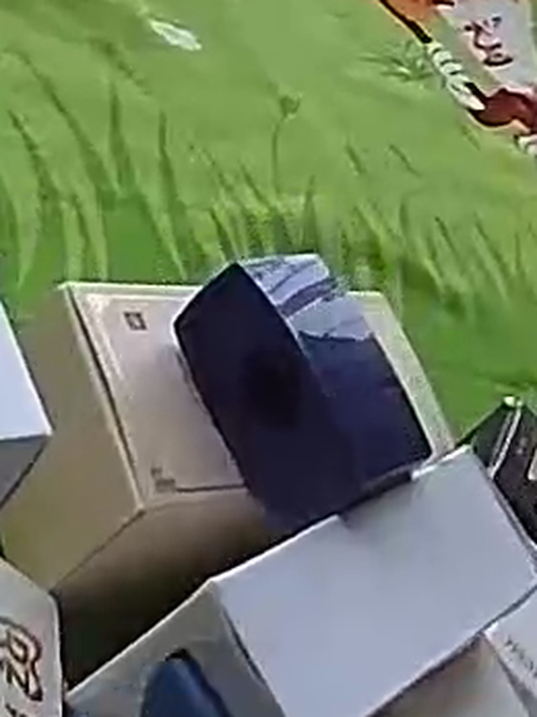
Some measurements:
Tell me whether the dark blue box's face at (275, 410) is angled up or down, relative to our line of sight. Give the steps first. Normal (right, down, forward): x=-0.60, y=0.14, z=-0.79
Result: down
